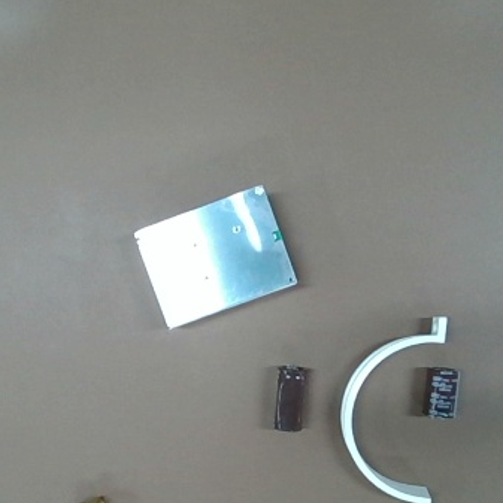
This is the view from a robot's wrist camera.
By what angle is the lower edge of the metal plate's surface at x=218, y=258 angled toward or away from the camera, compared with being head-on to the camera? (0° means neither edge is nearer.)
3° toward the camera
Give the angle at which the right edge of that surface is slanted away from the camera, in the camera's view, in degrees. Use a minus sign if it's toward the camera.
-4
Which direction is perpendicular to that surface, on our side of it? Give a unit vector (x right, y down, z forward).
[-0.01, -0.06, -1.00]
